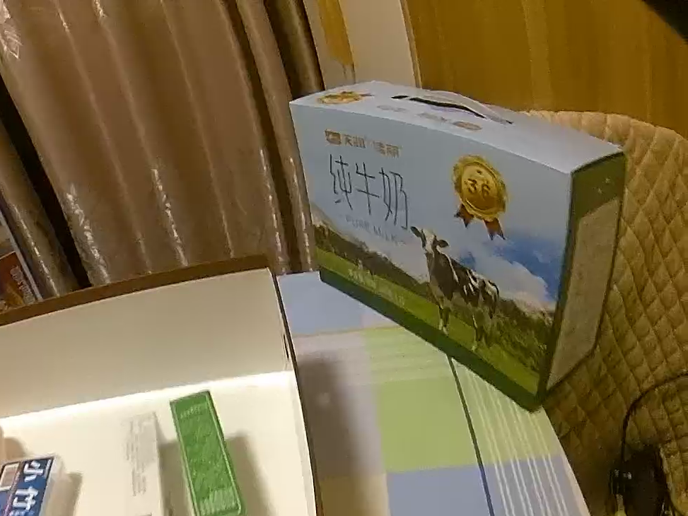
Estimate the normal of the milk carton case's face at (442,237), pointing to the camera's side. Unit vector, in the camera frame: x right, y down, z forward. x=-0.72, y=0.36, z=-0.60
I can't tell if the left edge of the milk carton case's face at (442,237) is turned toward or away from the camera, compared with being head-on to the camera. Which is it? Away from the camera
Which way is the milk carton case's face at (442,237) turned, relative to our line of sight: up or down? Down
